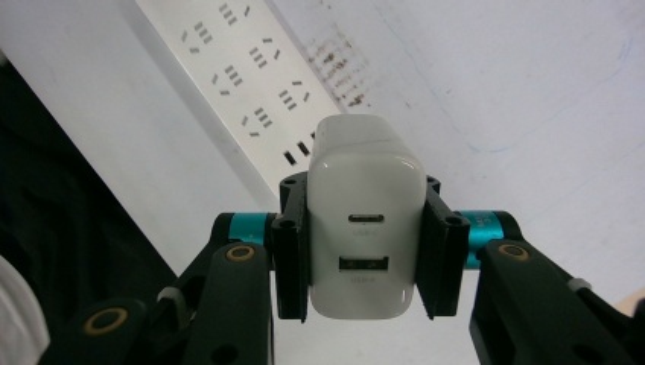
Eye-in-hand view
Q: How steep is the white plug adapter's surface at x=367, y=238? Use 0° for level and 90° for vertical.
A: 12°
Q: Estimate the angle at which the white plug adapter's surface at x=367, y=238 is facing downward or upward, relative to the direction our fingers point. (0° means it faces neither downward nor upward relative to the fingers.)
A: 0°
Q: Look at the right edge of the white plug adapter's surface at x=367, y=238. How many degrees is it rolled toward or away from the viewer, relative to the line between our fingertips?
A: Toward by 1°
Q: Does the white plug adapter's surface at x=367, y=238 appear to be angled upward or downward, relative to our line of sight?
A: Down
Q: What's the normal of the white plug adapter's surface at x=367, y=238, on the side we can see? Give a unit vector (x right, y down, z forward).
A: (0.00, 0.31, -0.95)
